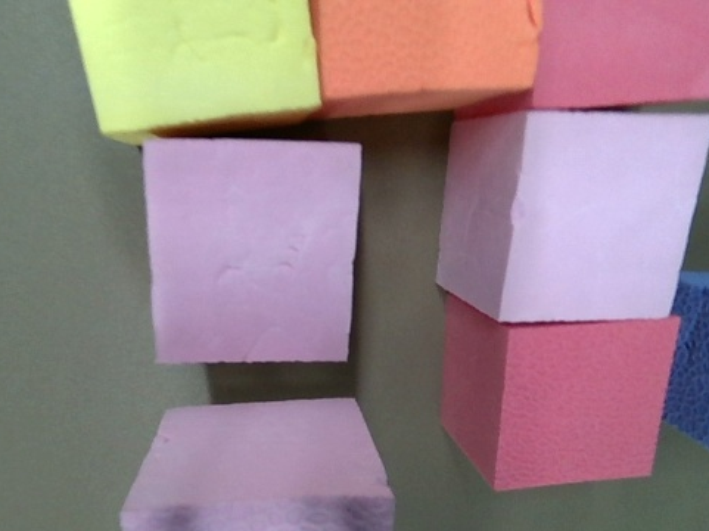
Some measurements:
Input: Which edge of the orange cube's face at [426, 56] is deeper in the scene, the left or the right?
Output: right
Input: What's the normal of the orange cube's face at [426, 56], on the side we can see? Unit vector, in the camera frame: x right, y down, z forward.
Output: [0.20, 0.19, -0.96]
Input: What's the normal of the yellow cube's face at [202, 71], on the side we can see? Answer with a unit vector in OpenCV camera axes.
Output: [0.20, 0.18, -0.96]
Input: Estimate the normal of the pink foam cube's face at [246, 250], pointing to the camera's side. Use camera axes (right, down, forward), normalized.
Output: [0.21, 0.19, -0.96]
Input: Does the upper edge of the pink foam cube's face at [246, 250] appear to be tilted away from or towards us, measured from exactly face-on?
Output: towards
